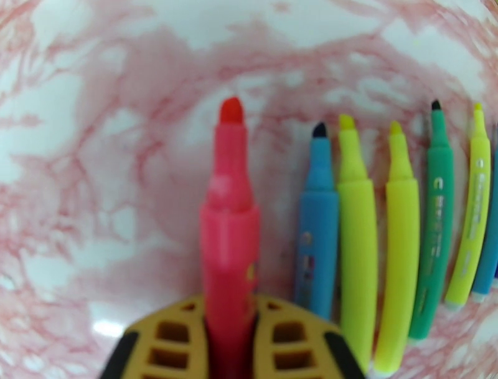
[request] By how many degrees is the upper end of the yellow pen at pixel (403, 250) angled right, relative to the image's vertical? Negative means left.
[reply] 2
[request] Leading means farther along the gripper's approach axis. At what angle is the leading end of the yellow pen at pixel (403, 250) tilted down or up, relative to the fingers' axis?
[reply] 56° up.
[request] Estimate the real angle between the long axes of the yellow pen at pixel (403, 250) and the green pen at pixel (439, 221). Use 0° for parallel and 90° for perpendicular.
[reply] 8°.
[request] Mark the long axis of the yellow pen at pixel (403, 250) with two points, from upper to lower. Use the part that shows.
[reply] (393, 121) and (383, 375)
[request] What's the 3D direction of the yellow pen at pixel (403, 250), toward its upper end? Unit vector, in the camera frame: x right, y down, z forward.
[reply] (-0.04, -1.00, 0.08)
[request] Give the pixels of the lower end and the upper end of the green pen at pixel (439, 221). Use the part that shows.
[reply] (414, 339) and (433, 100)
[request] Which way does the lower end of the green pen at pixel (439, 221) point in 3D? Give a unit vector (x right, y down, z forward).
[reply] (-0.10, 0.99, -0.08)
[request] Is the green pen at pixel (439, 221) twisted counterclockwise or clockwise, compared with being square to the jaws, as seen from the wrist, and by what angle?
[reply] 8° clockwise.
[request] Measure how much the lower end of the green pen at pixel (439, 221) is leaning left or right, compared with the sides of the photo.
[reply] 5° left.
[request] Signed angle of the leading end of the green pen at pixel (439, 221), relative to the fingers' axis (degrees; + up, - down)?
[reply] 56
